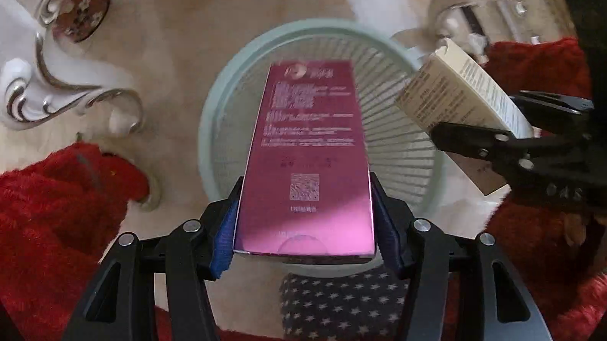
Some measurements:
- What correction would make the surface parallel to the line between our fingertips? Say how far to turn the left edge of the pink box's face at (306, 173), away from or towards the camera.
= Turn it towards the camera by 3 degrees.
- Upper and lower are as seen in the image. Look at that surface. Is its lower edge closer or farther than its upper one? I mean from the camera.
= Closer.
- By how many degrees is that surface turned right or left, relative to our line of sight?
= Left by 3 degrees.
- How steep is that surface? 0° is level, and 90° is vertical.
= 35 degrees.
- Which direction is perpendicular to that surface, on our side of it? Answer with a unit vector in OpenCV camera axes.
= [-0.05, -0.49, -0.87]
